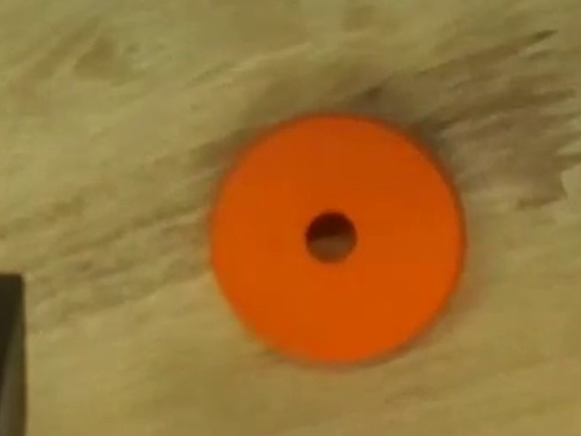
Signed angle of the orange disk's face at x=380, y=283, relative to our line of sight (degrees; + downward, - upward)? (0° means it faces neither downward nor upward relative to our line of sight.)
8

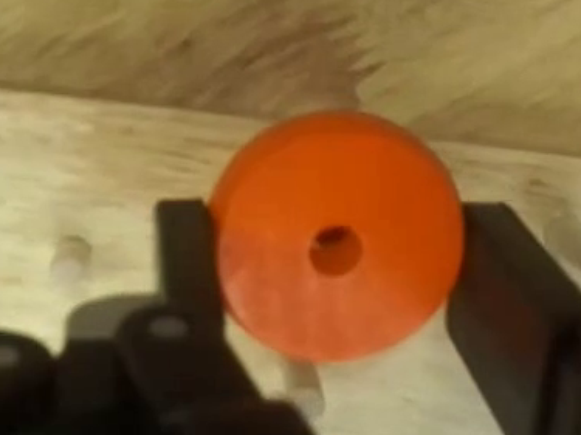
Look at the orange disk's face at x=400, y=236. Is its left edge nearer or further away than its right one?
Nearer

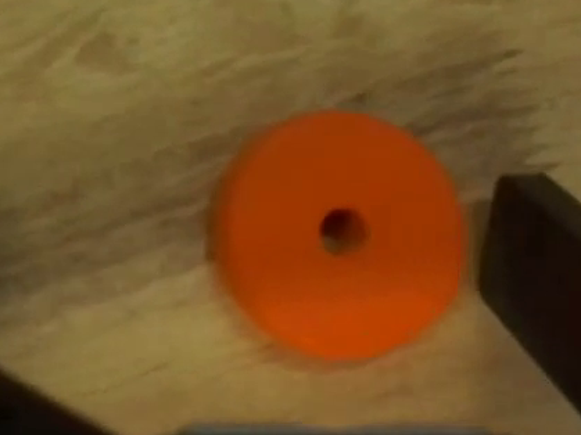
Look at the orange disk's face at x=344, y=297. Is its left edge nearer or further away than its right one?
Nearer

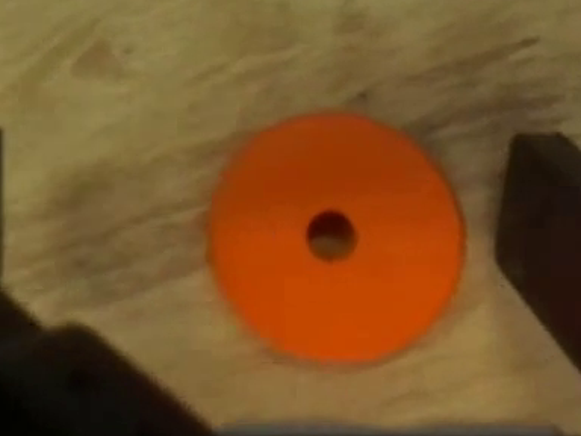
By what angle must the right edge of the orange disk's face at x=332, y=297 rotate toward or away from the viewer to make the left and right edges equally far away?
Turn it 5 degrees toward the viewer

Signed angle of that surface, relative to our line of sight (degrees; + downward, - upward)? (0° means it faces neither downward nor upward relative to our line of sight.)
8

